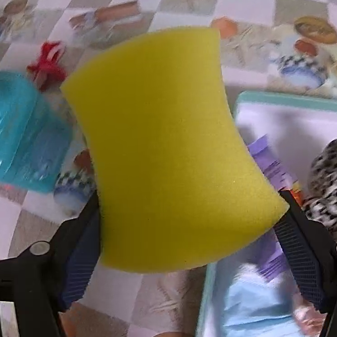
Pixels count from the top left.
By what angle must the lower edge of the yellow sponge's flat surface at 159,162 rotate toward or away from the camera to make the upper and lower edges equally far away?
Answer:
turn it 3 deg away from the camera
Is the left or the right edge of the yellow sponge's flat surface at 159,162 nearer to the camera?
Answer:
right
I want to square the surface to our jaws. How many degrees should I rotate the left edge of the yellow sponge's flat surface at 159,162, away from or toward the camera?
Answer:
turn it 12 deg toward the camera
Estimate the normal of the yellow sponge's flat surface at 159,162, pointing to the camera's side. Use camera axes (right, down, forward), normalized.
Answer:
x=-0.28, y=-0.04, z=-0.96
